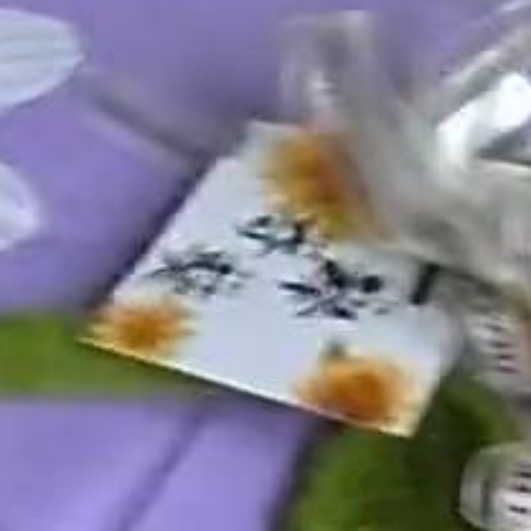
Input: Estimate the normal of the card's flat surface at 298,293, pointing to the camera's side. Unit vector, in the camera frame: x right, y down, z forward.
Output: (-0.05, -0.79, -0.61)
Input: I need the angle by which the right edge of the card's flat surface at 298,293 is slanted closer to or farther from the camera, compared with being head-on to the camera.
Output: 3° closer
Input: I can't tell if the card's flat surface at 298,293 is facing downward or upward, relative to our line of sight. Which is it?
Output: Up
